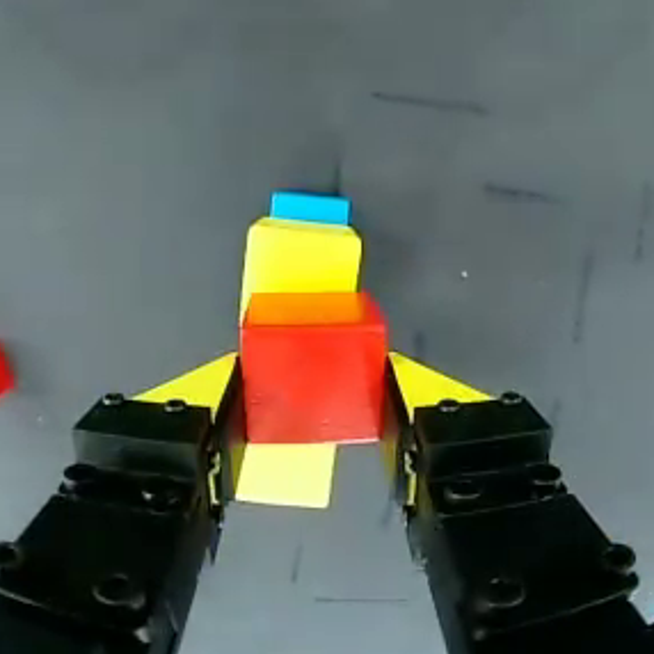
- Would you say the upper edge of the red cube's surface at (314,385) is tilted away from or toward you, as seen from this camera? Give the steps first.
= Normal (right, down, forward): [0.07, 0.31, -0.95]
Result: Toward
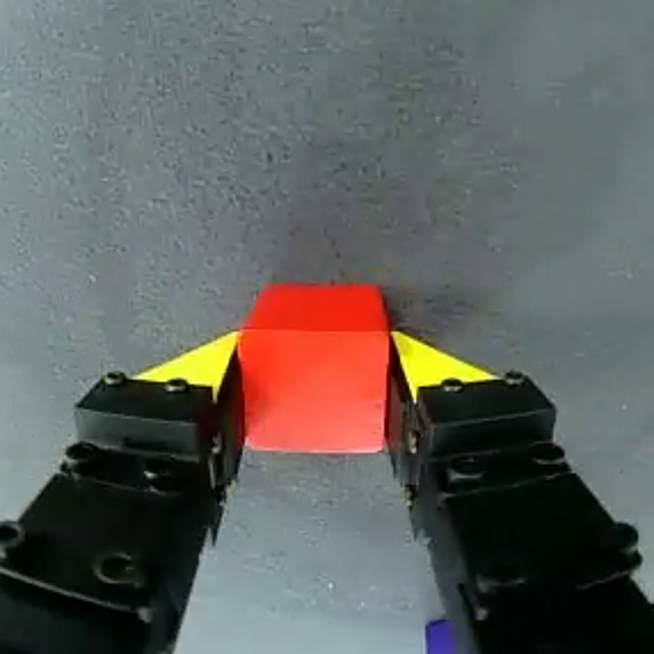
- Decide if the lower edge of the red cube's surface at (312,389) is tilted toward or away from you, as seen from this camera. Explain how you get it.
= Normal (right, down, forward): [-0.06, 0.40, -0.92]
Result: Away
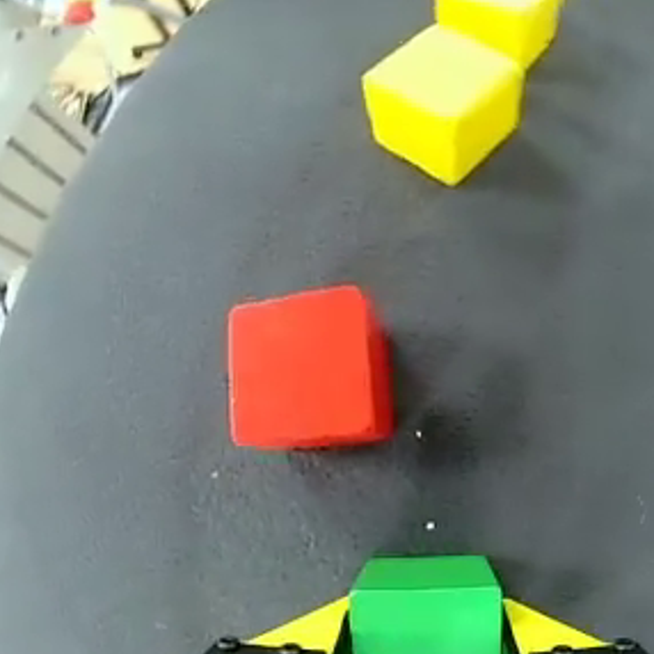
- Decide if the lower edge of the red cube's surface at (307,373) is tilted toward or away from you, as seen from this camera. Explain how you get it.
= Normal (right, down, forward): [-0.27, -0.26, -0.93]
Result: Toward
